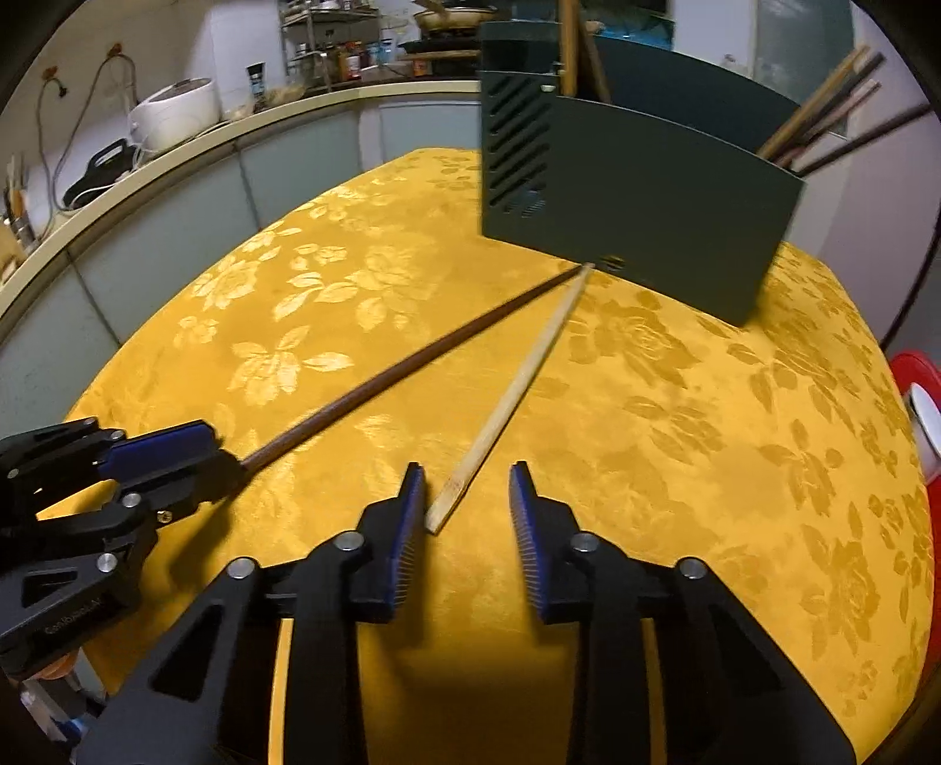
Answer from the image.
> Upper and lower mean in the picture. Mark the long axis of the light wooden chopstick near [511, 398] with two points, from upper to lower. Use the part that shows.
[591, 263] and [427, 530]
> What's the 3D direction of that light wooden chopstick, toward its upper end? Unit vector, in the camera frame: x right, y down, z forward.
(0.49, -0.66, 0.57)
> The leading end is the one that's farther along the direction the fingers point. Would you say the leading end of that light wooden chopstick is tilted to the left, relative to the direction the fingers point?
no
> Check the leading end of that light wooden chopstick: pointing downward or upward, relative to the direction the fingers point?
up
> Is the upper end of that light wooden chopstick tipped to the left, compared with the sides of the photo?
no
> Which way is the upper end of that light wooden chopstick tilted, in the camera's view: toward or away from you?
away
